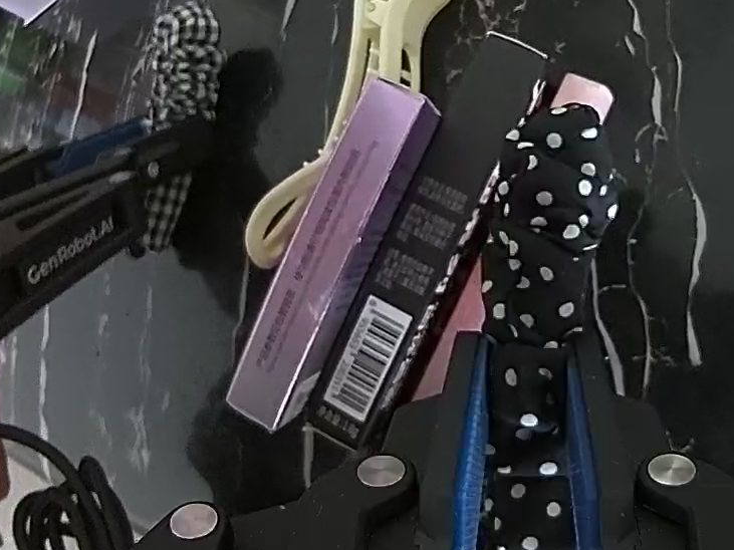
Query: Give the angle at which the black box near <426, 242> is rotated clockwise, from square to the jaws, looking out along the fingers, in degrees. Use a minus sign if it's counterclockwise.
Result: 27
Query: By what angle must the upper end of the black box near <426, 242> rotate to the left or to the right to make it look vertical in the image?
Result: turn it left by 25 deg
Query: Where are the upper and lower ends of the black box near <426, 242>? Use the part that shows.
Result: <523, 44> and <335, 442>
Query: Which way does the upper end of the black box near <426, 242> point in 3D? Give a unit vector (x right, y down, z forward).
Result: (0.42, -0.90, -0.15)
